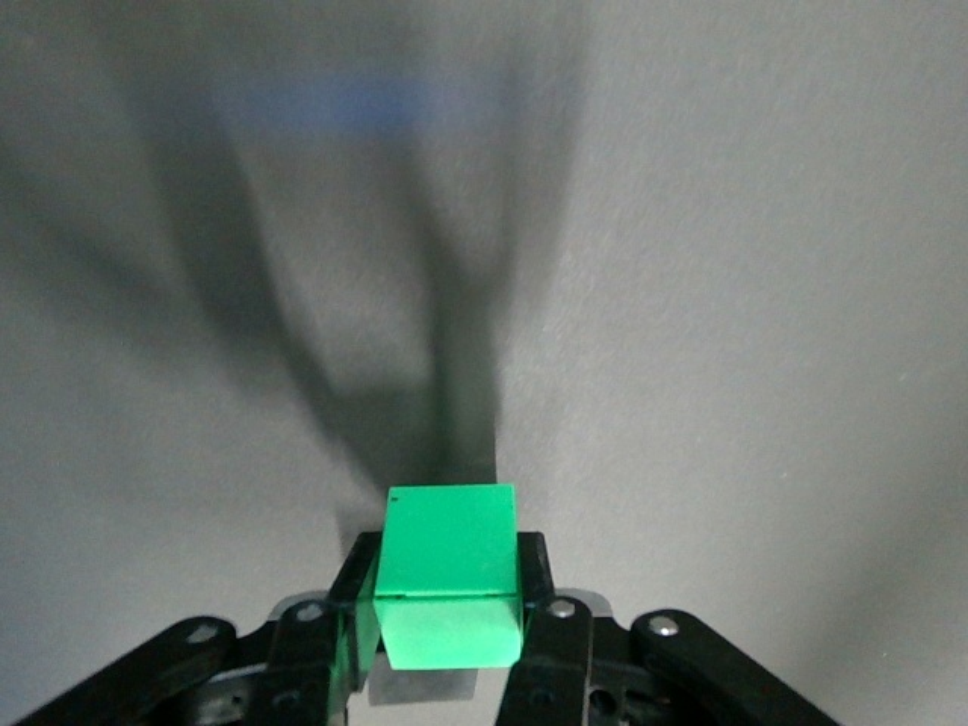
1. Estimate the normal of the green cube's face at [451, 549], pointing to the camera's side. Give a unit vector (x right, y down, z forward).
(-0.01, -0.80, -0.60)
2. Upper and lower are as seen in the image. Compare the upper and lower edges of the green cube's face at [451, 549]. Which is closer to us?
lower
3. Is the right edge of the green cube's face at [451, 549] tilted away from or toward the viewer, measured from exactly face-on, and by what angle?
toward by 4 degrees
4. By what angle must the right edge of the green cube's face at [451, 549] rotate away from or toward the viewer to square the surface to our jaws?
turn it toward the viewer by 1 degree
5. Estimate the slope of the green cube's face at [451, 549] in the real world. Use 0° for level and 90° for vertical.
89 degrees
